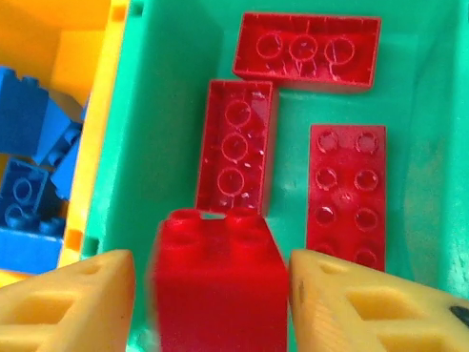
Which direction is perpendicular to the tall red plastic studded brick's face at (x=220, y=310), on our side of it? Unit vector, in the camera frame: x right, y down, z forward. (0.01, 0.35, -0.94)
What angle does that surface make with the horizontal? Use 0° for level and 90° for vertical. 29°.
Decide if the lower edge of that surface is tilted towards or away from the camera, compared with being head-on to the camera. Away from the camera.
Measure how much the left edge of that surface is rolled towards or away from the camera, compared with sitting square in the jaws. 4° away from the camera.
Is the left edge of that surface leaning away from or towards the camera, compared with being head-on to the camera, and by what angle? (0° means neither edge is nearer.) 2° away from the camera.
